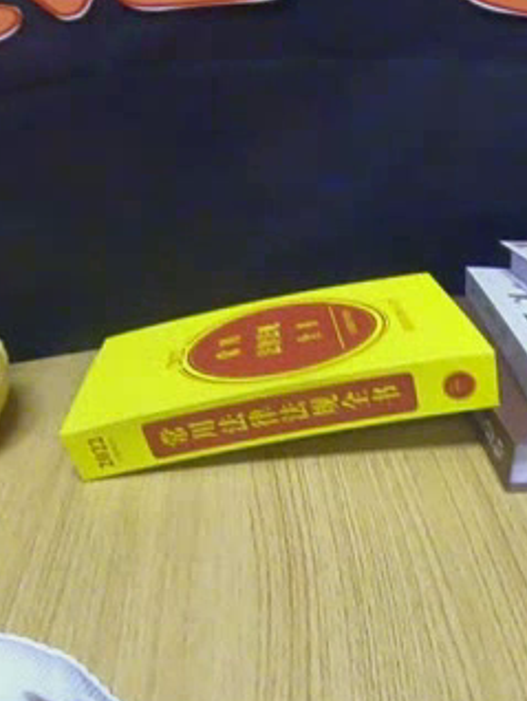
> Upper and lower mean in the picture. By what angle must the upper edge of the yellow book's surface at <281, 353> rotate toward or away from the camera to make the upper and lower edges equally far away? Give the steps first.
Normal (right, down, forward): x=-0.23, y=-0.89, z=-0.40
Result: Turn it toward the camera by 65 deg
